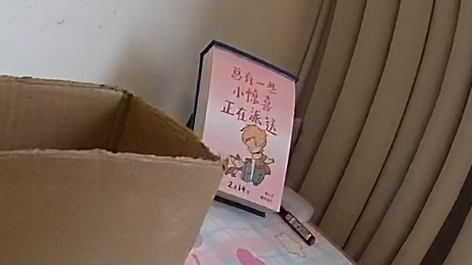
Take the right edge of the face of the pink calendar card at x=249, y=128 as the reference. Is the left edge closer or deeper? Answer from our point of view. closer
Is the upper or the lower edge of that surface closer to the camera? the lower edge
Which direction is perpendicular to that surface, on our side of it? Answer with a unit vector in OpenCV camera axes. [0.41, -0.13, -0.90]
